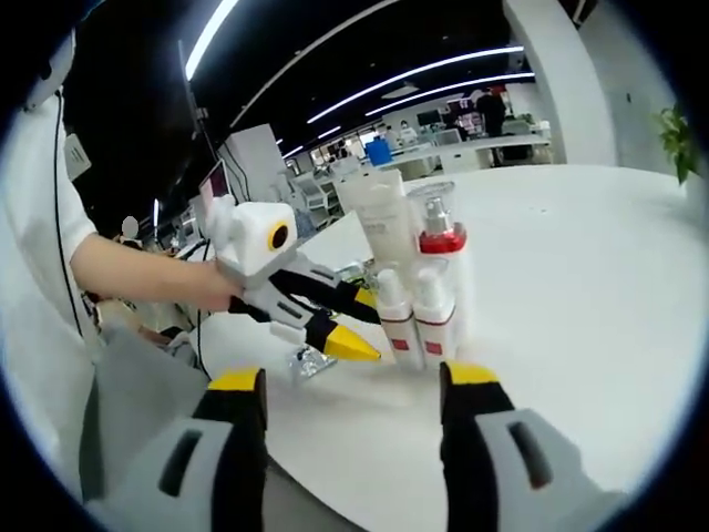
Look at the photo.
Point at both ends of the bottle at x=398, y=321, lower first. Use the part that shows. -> x=412, y=372 and x=382, y=269
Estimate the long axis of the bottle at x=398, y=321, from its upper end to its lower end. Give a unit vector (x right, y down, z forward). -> (0.32, 0.88, 0.35)
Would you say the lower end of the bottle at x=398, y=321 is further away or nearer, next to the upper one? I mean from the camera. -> further away
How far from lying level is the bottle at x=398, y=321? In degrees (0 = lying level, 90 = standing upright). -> 85 degrees
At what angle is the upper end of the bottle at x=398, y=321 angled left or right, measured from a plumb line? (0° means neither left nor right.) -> right by 1 degree
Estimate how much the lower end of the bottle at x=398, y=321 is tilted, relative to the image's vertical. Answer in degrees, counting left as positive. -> -16
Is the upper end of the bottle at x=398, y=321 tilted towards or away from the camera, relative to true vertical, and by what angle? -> away by 5 degrees
